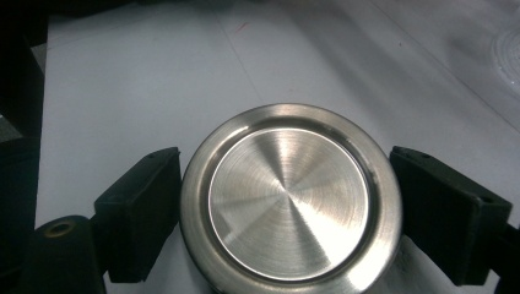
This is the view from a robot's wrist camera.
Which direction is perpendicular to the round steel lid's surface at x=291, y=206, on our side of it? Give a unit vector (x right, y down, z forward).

[-0.08, -0.50, -0.86]

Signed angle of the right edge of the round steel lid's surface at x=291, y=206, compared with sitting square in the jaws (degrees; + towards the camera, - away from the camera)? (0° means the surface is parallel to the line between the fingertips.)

5

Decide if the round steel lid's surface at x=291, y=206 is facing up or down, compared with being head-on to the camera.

Up.

